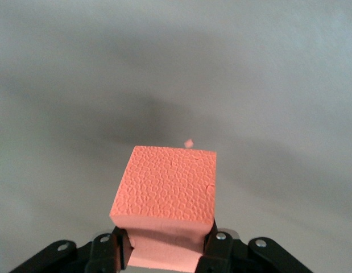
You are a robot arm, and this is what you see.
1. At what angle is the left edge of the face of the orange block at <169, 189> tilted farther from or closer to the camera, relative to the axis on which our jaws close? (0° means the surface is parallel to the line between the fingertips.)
3 degrees closer.
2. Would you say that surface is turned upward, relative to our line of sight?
Yes.
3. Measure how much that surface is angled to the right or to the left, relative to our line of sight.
0 degrees.
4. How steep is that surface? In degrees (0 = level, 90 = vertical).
77 degrees.
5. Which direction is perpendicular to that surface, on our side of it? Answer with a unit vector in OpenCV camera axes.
x=0.02, y=-0.80, z=-0.60
